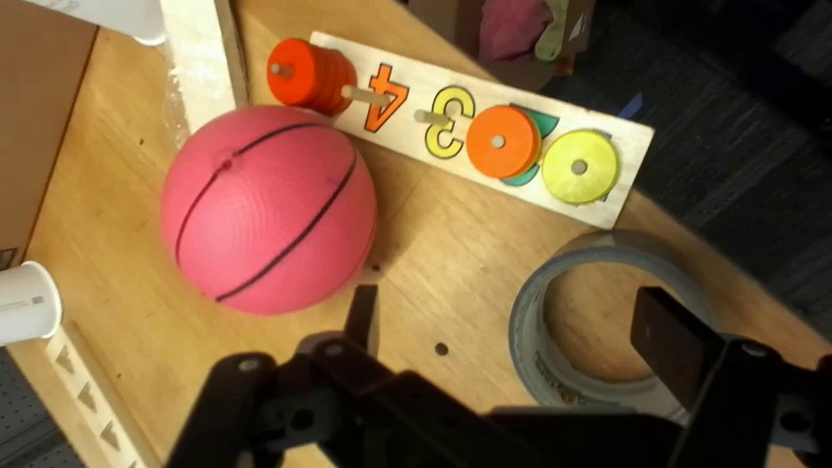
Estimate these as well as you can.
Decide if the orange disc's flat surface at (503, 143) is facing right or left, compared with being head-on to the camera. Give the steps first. Normal (right, down, forward): x=-0.44, y=0.16, z=-0.88
Result: Left
